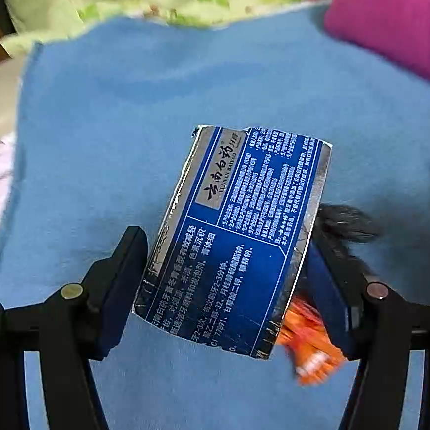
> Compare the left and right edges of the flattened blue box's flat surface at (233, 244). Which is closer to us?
Right.
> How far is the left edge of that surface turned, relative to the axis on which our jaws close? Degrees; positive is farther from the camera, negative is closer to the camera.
11
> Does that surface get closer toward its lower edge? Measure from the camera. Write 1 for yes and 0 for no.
1
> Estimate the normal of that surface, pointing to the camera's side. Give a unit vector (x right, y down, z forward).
(-0.20, -0.28, -0.94)
